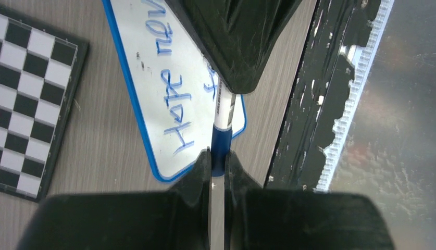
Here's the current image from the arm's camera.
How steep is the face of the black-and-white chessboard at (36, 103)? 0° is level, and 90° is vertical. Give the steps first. Normal (right, down, forward): [0.04, 0.21, -0.98]
Up: [0.03, 0.21, -0.98]
Result: 0°
